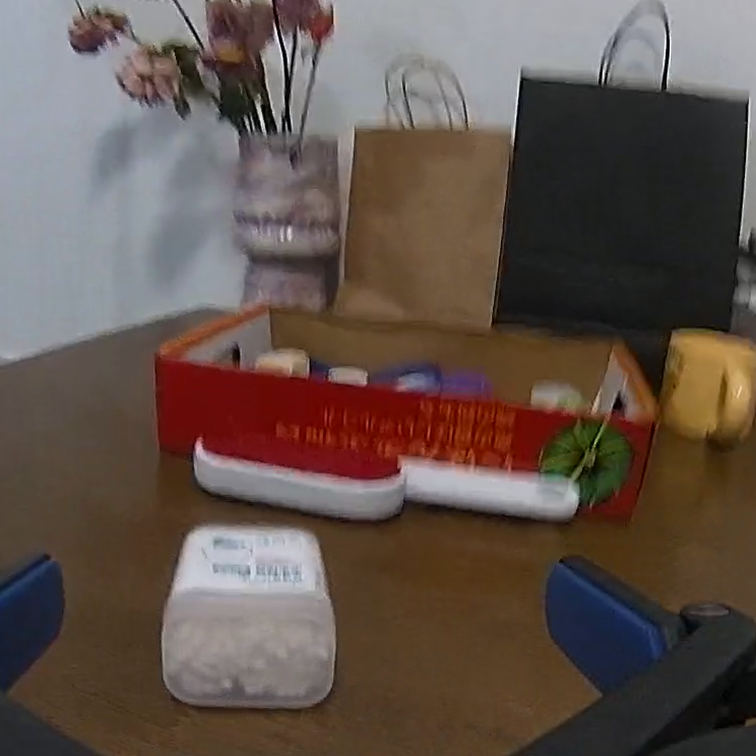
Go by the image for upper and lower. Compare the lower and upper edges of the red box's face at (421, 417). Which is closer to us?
The upper edge.
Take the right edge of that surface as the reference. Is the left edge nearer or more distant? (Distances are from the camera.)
More distant.
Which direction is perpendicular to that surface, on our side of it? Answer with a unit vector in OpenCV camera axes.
[-0.19, 0.25, -0.95]
